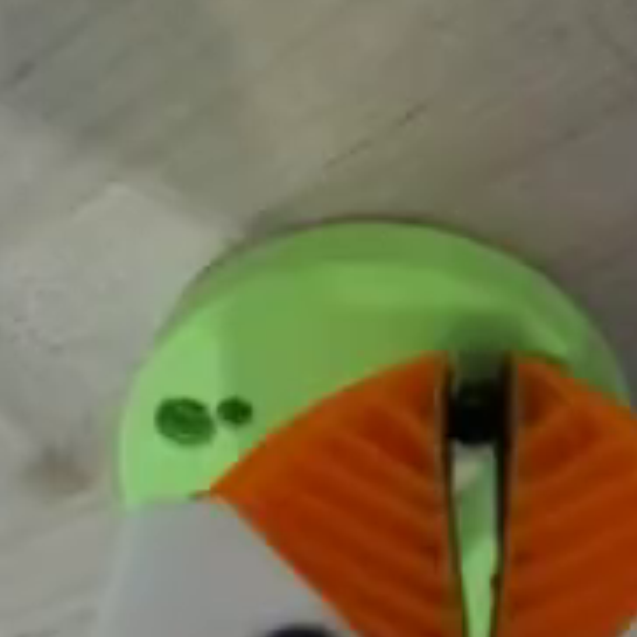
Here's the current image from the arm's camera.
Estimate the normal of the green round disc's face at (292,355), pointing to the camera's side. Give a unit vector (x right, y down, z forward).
[-0.16, 0.45, -0.88]

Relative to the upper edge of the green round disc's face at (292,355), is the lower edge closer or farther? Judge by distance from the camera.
Farther.

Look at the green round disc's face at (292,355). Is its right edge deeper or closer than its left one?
Closer.

